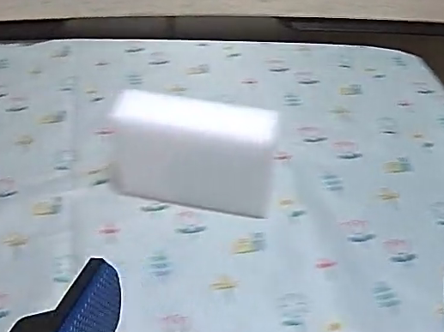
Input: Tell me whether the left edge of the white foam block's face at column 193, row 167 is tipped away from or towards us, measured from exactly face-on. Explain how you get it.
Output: Normal (right, down, forward): x=-0.19, y=0.68, z=-0.71
Result: away
